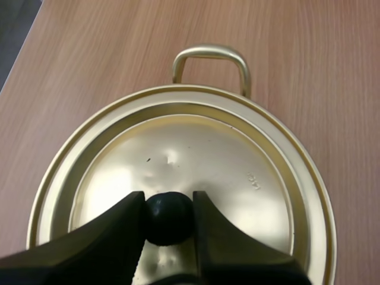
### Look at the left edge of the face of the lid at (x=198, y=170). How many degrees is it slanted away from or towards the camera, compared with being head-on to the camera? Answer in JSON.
{"direction": "away", "degrees": 5}

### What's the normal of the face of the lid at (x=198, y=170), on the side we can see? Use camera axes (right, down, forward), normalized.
[-0.13, -0.25, -0.96]

